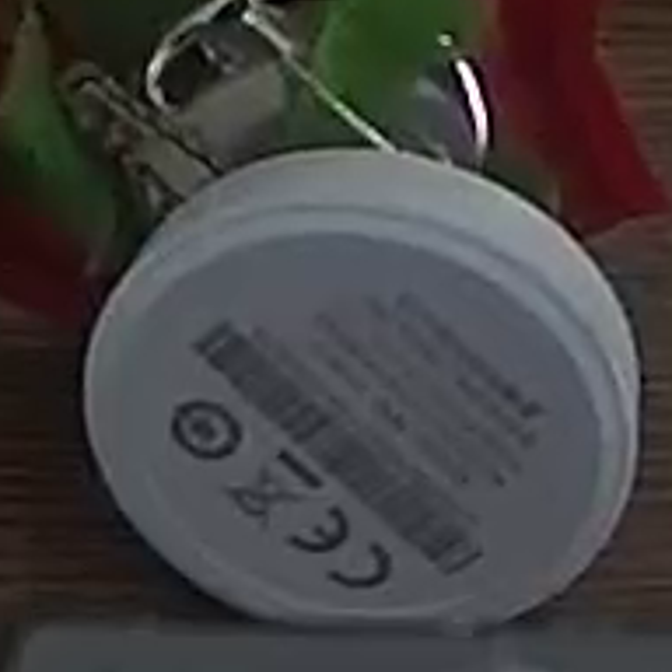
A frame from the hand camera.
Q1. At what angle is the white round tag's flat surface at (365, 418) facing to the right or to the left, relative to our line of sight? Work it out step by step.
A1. Normal (right, down, forward): (-0.14, 0.55, -0.83)
Result: 9° to the left.

